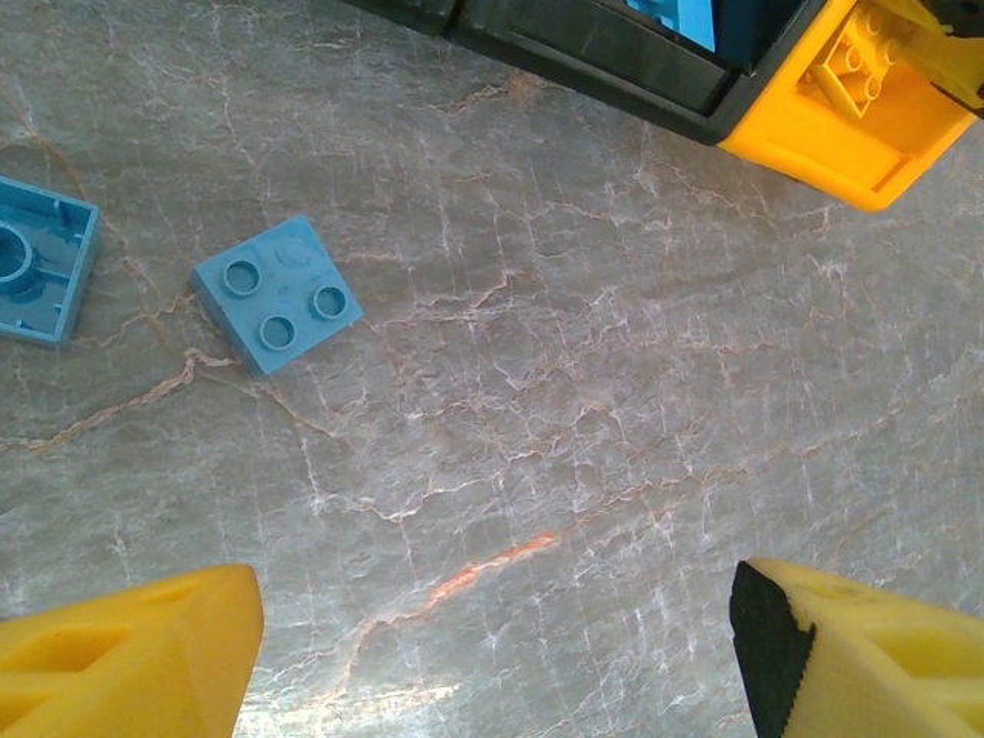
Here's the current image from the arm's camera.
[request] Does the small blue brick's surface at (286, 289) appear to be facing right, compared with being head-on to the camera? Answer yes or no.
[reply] yes
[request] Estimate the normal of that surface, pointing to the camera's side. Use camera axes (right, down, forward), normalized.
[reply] x=0.51, y=-0.06, z=-0.86
